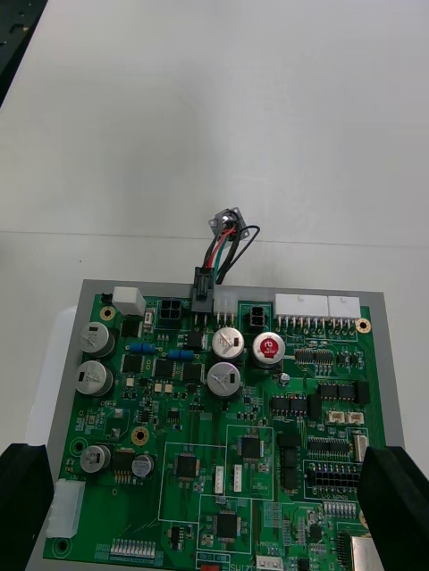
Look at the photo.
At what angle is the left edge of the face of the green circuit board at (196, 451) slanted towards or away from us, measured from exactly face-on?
away by 4 degrees
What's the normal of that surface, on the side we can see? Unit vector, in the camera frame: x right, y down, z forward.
(-0.03, -0.39, -0.92)
